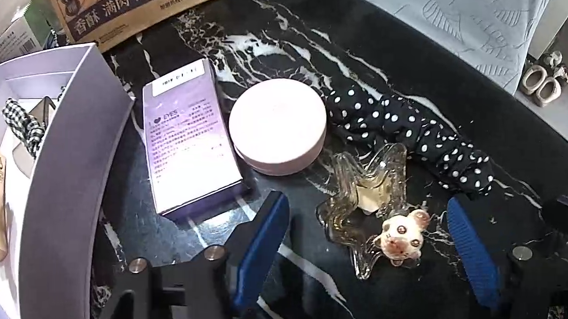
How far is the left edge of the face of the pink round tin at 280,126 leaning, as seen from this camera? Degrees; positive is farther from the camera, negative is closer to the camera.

8

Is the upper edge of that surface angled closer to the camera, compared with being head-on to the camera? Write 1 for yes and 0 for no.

0

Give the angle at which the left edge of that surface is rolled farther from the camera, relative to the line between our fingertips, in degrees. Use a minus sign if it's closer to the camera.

-7

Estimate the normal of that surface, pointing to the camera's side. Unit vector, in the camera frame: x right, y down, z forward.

[-0.12, -0.40, -0.91]

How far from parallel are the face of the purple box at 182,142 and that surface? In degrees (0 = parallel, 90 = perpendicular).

1 degree

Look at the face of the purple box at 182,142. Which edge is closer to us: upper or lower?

The lower edge

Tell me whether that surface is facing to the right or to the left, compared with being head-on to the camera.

To the left

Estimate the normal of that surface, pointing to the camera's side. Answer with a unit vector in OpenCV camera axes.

[-0.12, -0.41, -0.90]

